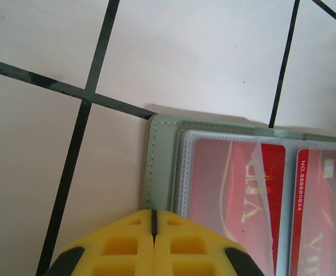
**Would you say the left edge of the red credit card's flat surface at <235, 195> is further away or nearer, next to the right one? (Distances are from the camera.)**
nearer

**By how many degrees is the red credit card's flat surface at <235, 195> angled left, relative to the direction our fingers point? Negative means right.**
-23

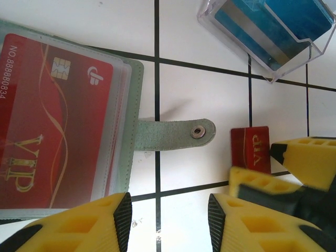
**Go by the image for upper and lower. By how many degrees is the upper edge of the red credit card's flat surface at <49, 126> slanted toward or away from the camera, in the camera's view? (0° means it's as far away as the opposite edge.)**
away by 1°

